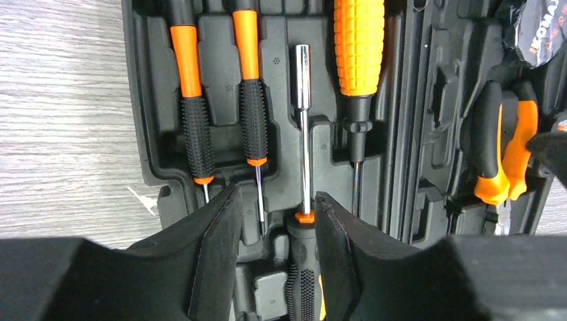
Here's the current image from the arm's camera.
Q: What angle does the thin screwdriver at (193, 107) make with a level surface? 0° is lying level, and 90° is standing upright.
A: 0 degrees
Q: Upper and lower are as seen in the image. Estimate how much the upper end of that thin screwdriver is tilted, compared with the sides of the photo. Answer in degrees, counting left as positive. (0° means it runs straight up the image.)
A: 8
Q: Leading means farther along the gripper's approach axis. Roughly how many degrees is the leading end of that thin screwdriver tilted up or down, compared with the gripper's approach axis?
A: up by 58 degrees
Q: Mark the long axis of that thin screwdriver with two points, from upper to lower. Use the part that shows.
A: (179, 0) and (206, 202)
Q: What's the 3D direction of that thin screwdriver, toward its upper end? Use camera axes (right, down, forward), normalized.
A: [-0.05, -0.95, -0.30]
